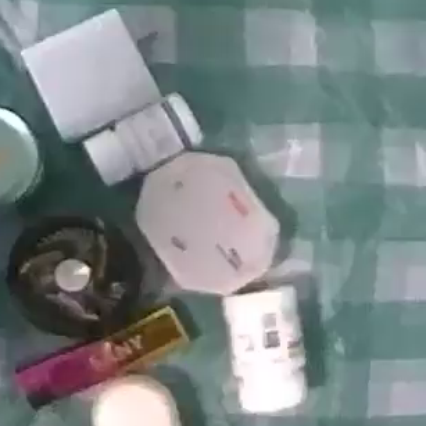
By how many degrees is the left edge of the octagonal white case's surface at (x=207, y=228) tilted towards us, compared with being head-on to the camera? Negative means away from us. 3
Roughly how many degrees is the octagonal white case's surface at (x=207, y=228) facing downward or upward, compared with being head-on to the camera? 1 degree up
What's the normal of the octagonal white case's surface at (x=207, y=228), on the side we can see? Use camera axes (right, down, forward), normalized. x=0.06, y=-0.03, z=-1.00
